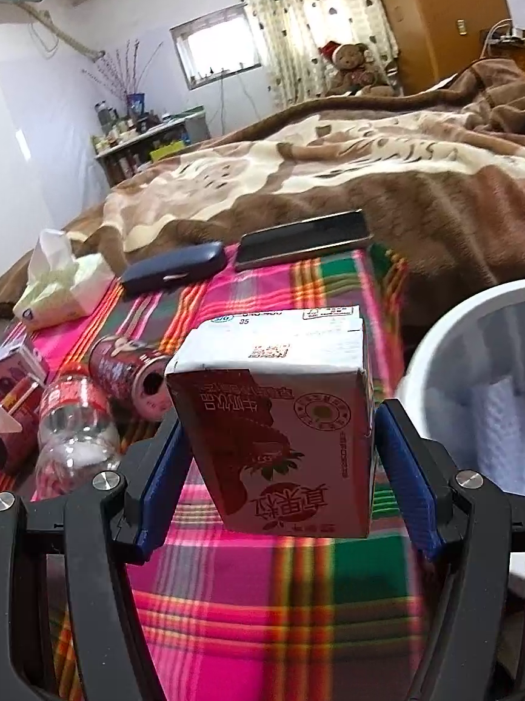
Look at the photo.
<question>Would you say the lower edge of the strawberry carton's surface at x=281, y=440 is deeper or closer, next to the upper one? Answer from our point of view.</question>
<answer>deeper</answer>
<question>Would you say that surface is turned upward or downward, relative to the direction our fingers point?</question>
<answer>down</answer>
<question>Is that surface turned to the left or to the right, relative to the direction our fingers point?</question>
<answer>left</answer>
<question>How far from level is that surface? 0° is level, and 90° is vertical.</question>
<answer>77 degrees</answer>
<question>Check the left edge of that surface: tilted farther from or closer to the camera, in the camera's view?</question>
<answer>farther</answer>
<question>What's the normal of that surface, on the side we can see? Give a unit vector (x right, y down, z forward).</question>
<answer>x=-0.22, y=0.49, z=-0.85</answer>
